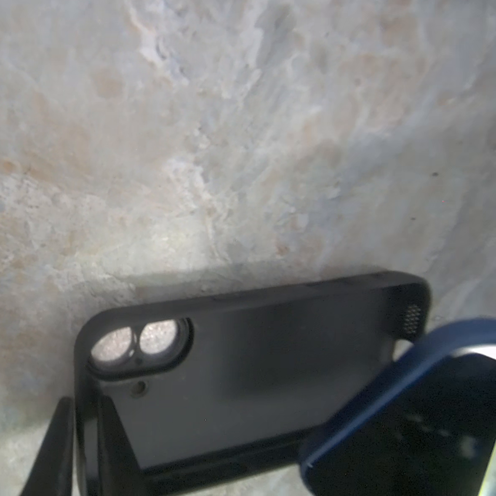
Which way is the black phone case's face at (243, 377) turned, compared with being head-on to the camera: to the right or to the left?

right

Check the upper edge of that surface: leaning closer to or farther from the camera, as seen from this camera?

closer

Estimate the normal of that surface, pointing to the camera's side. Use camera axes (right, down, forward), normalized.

(0.67, 0.23, -0.71)

